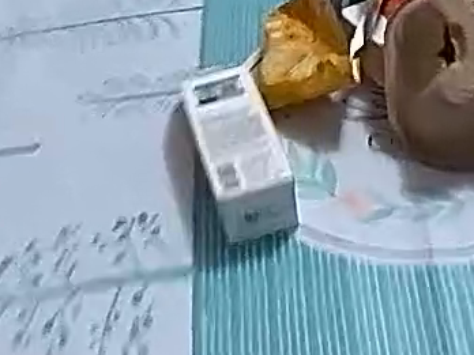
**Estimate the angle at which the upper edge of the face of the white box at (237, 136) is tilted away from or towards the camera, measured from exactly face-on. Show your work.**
Normal (right, down, forward): (-0.13, -0.67, -0.73)
Result: Away by 45 degrees

